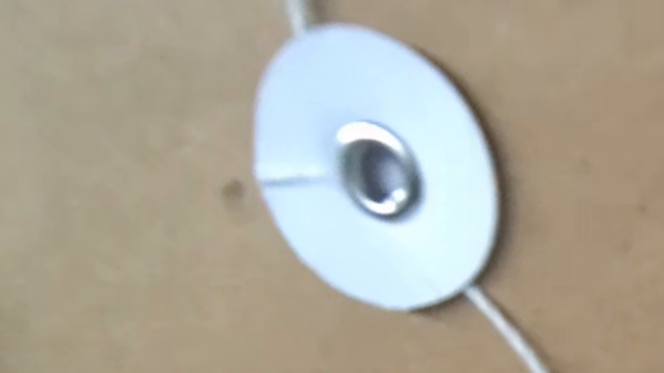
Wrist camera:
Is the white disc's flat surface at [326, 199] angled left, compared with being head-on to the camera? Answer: Yes
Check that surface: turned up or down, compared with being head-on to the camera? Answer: Down
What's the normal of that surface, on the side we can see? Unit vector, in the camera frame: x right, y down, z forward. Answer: (-0.55, 0.33, -0.77)
